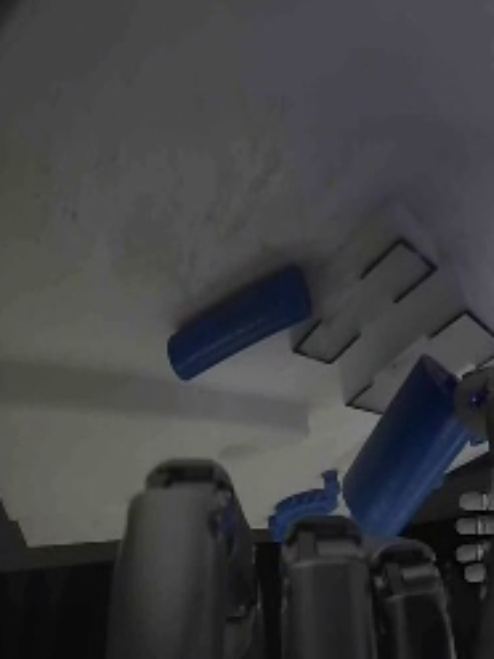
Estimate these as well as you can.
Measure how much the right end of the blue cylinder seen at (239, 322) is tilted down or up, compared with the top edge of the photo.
29° up
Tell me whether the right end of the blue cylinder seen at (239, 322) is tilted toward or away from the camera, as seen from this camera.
toward
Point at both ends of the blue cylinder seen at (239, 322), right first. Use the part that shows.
(307, 288) and (171, 362)
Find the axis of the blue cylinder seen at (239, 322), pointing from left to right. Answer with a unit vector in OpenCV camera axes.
(0.88, -0.35, -0.33)
